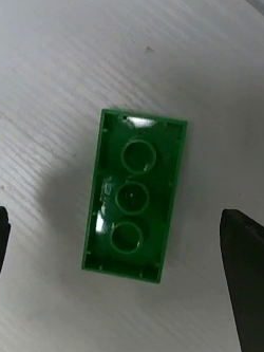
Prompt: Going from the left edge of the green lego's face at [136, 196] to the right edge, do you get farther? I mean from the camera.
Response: Nope

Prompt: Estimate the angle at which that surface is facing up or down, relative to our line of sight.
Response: 13° down

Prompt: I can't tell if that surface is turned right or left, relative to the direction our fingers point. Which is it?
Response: Left

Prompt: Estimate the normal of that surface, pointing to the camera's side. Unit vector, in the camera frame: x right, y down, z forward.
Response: (-0.15, 0.17, -0.97)

